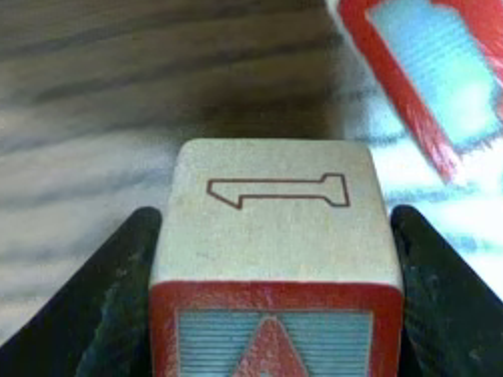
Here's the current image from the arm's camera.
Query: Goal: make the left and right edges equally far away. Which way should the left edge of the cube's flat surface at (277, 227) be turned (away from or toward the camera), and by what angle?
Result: turn it away from the camera by 4°
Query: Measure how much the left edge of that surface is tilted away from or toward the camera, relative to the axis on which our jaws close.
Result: toward the camera by 1°
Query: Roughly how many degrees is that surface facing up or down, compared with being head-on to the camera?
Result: up by 51°
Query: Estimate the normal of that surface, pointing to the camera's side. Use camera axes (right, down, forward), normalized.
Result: x=0.02, y=-0.81, z=-0.58
